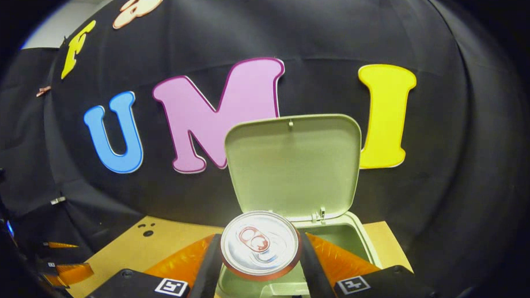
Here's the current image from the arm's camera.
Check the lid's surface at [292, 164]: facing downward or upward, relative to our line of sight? down
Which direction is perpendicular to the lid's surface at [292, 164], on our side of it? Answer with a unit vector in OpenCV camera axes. [-0.12, 0.38, -0.92]
